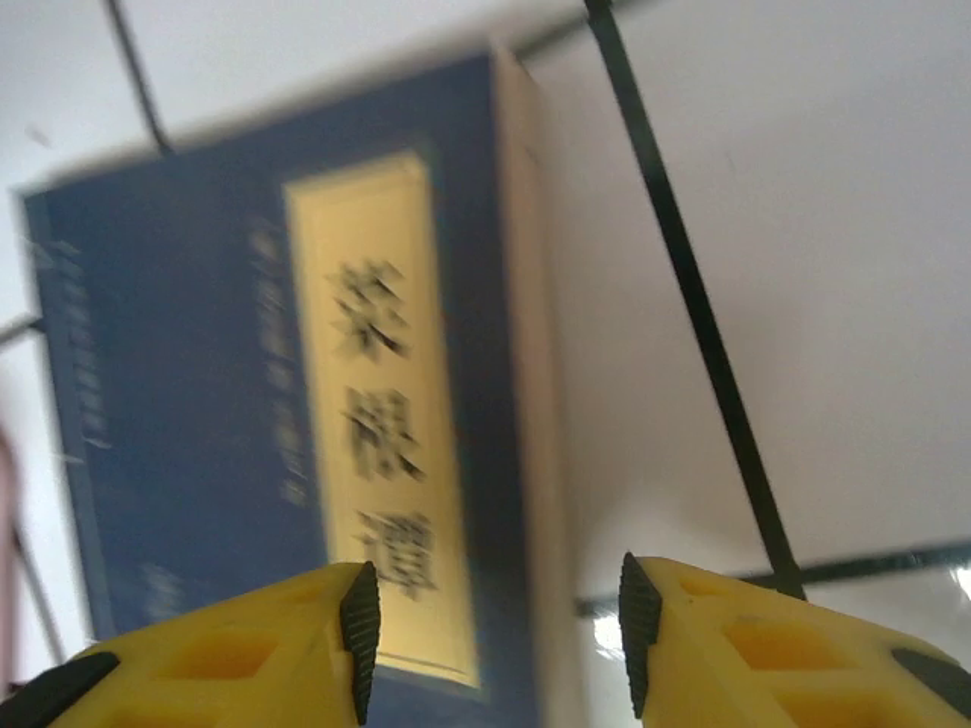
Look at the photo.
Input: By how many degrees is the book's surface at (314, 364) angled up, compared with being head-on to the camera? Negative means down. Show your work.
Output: Normal (right, down, forward): x=-0.42, y=0.14, z=-0.90
Result: -11
